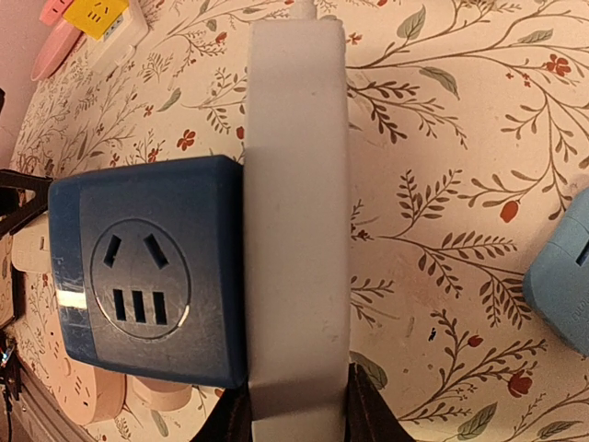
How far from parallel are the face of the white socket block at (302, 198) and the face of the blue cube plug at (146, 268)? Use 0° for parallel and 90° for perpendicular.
3°
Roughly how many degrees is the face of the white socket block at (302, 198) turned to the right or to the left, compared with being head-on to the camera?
to the left by 1°
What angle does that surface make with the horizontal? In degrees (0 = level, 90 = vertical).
24°
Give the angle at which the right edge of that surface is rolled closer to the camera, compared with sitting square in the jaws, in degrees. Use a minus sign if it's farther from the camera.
2
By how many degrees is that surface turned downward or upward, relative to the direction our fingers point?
upward by 26°
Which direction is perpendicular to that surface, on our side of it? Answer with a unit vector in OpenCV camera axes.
[-0.04, -0.01, -1.00]
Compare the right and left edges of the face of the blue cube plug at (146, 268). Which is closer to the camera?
the right edge
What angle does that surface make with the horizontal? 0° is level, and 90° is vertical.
24°
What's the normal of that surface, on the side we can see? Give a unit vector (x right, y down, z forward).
[-0.08, 0.03, -1.00]
